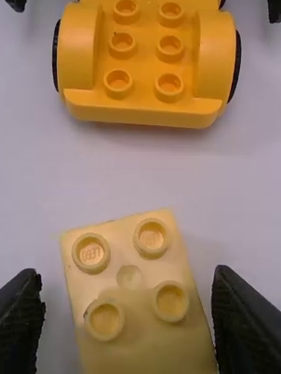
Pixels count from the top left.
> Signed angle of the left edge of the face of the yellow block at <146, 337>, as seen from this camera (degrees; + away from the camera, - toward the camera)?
-3
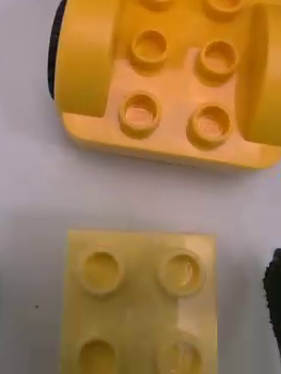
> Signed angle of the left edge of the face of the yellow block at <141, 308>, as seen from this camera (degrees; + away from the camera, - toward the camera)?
-4
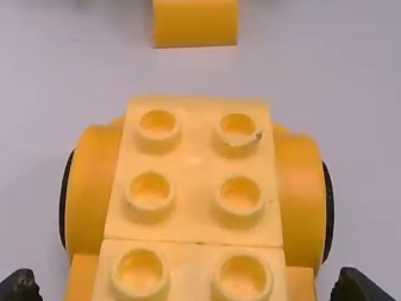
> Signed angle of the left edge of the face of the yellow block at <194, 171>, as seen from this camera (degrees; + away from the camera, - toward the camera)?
-2
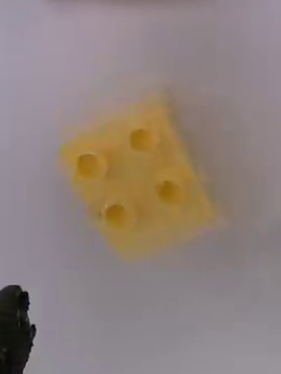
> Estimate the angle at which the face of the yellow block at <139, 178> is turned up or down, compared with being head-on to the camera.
Down by 18 degrees
